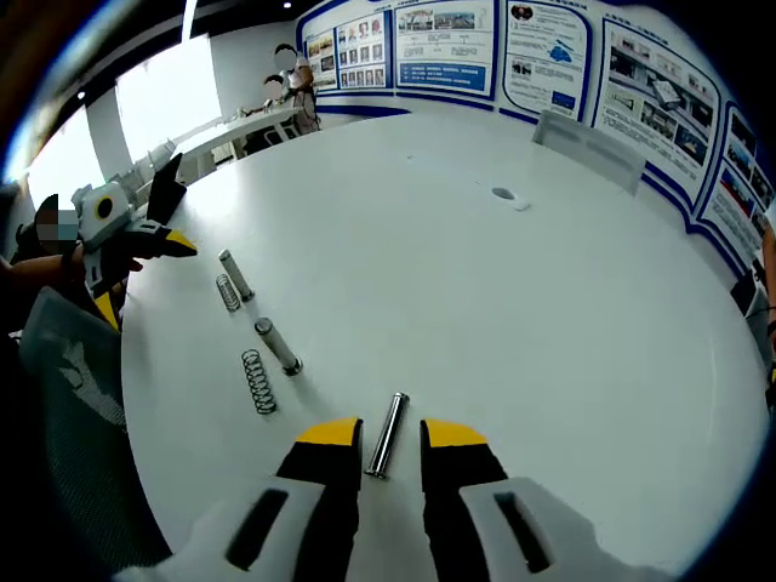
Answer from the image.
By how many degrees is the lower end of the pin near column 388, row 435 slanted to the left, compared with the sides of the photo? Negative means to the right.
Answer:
18
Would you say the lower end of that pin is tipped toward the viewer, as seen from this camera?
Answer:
Yep
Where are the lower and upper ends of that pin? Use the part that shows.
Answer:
column 374, row 477 and column 401, row 393
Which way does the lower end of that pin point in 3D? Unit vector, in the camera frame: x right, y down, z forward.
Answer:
[-0.29, 0.71, -0.64]
